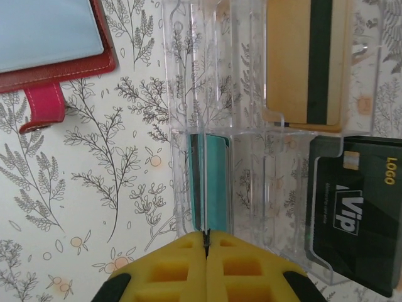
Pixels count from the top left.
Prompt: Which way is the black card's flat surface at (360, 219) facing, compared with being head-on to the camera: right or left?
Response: left

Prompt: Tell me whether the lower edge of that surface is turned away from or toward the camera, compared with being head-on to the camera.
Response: away

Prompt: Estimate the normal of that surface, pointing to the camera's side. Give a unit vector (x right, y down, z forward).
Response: [-0.79, 0.15, -0.59]

